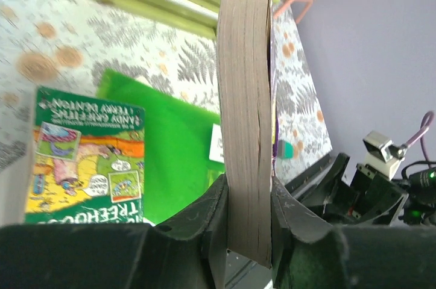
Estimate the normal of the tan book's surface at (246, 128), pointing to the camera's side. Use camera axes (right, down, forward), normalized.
[-0.37, 0.13, -0.92]
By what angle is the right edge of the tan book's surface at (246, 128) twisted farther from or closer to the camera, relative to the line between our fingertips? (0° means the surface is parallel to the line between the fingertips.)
closer by 15 deg
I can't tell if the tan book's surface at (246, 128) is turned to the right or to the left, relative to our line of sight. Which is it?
left
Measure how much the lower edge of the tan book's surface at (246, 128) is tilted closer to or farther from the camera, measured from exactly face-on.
farther by 5 deg
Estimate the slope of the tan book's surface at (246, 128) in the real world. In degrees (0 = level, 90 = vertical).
64 deg
